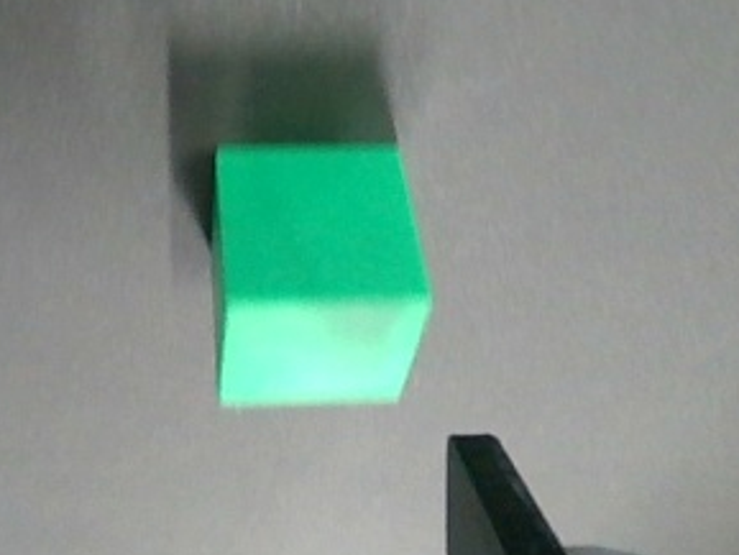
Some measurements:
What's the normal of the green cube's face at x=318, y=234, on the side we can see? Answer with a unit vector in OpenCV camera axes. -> [0.12, -0.54, -0.83]
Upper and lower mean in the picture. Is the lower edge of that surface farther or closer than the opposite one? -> Closer.
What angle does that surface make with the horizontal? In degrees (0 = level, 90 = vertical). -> 87°.
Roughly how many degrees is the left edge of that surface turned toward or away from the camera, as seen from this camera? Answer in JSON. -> {"direction": "toward", "degrees": 6}
